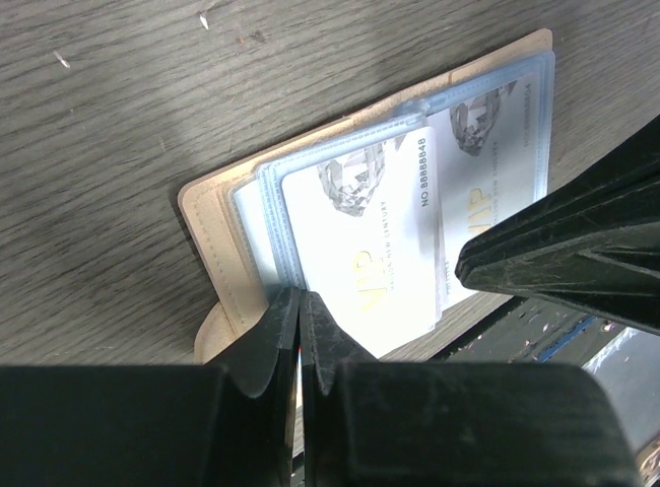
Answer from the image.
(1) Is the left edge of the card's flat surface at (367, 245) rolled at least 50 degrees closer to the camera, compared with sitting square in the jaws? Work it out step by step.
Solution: Normal (right, down, forward): (0.51, 0.37, -0.78)
Line between the fingertips: (1.00, 0.00, 0.06)
Result: no
